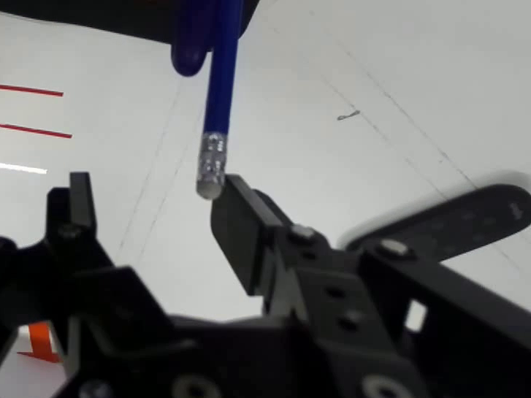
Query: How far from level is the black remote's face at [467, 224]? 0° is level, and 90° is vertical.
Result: 6°
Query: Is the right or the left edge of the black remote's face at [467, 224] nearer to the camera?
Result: left
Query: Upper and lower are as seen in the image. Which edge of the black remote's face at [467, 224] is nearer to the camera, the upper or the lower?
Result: upper
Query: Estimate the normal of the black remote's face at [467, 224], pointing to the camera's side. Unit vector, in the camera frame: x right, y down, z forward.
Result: x=0.20, y=0.62, z=-0.76
